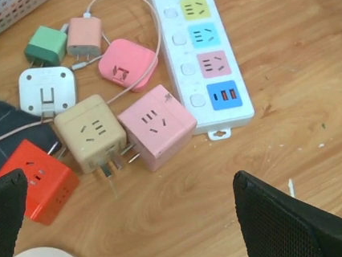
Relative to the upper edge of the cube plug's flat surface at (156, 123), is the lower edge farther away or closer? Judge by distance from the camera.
Closer.
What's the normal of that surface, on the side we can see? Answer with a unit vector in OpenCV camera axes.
(0.10, -0.37, -0.92)
